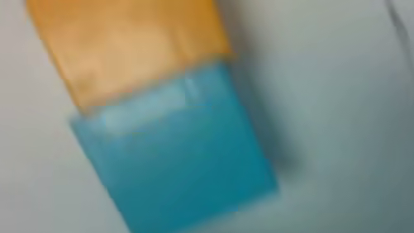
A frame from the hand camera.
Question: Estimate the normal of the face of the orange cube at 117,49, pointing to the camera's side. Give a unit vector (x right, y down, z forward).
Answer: x=-0.05, y=0.08, z=-1.00

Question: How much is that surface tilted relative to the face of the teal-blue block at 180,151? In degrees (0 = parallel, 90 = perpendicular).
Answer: 0 degrees

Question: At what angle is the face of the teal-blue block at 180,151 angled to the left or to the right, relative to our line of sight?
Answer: Left by 6 degrees

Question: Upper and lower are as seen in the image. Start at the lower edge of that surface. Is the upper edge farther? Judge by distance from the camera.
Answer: No

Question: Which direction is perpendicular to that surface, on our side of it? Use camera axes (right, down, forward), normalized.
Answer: x=-0.04, y=0.08, z=-1.00

